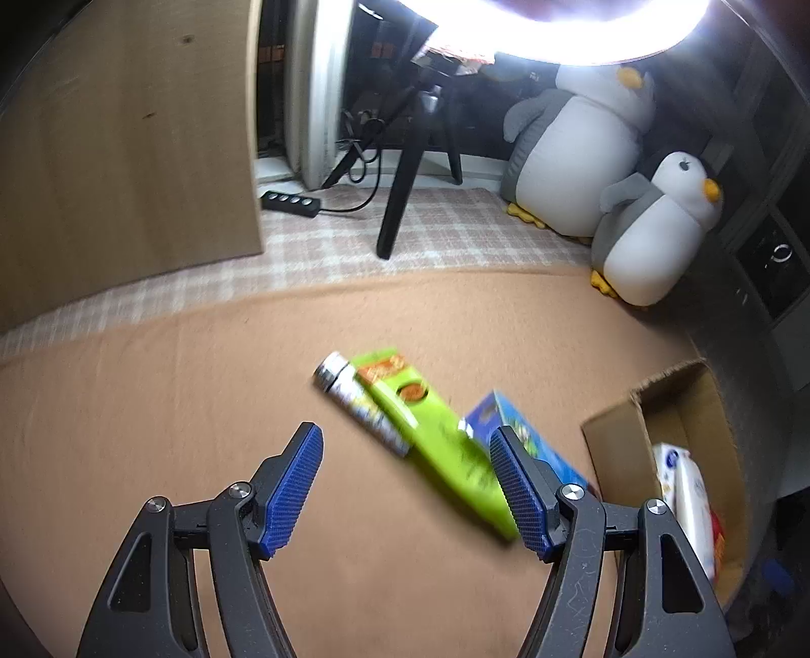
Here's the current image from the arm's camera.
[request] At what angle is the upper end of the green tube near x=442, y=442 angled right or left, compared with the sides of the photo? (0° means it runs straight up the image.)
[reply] Left by 39°
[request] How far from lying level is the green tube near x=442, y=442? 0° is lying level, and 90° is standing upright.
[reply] 1°
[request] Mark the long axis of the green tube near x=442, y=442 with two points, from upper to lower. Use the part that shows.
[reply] x=367, y=347 and x=519, y=534
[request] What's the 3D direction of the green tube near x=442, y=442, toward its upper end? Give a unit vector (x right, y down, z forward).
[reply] x=-0.60, y=-0.71, z=0.36
